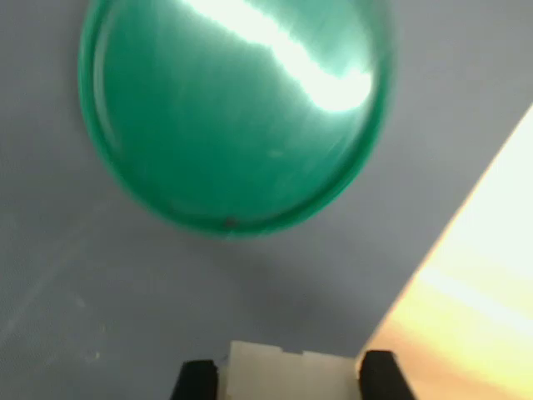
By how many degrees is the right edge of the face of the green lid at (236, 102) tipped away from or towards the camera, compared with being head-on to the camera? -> 0°.
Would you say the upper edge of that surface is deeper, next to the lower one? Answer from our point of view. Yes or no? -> No.
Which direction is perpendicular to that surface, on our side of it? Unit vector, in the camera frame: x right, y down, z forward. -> x=0.05, y=0.32, z=-0.94
